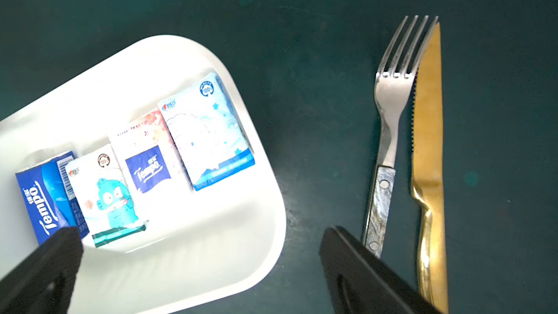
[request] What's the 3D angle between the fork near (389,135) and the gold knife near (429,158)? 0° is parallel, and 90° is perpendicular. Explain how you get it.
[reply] Ends: upper (406,15); lower (371,254)
Axis, lower to upper (right, down, forward): [0.16, -0.97, -0.19]
Other ends: upper (425,24); lower (433,310)
Other axis, lower to upper: [-0.01, -0.98, -0.22]
Result: 10 deg
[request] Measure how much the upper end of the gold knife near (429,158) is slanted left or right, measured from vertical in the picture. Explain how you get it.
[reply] Ends: upper (425,24); lower (433,310)
Result: 2 deg left
